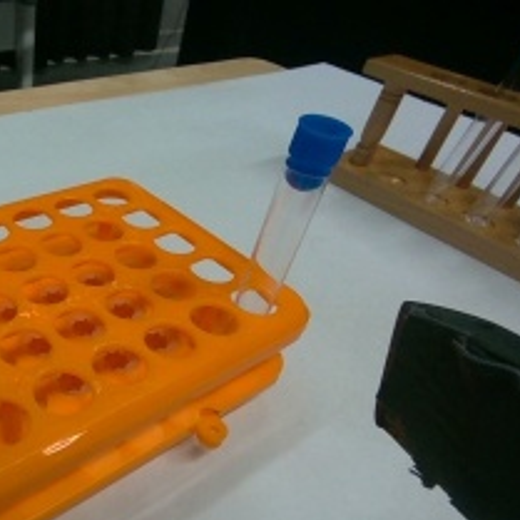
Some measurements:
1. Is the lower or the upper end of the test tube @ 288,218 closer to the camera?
Upper.
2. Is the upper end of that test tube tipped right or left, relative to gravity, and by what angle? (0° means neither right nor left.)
0°.
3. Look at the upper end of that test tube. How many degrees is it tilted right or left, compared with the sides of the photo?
Right by 22°.
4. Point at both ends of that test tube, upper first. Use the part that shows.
329,116 and 250,311
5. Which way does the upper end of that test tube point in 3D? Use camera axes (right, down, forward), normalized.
x=0.28, y=-0.78, z=-0.56
